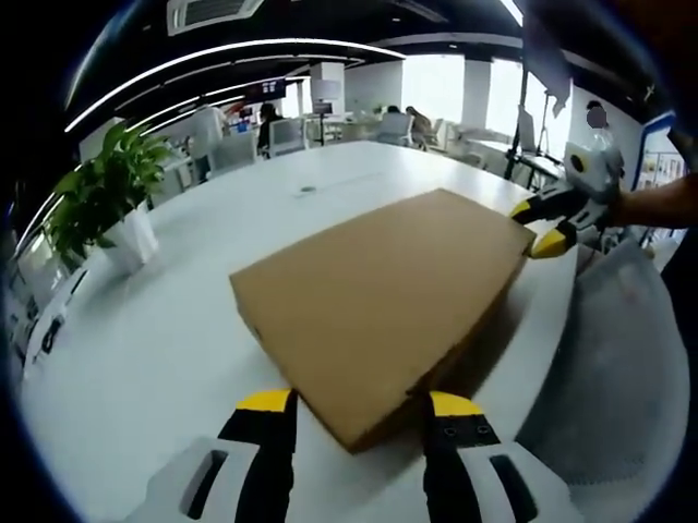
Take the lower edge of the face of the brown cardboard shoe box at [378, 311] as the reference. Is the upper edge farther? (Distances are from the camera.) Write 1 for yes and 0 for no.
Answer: 1
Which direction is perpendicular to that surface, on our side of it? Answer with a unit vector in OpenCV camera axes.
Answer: x=-0.03, y=-0.78, z=-0.62
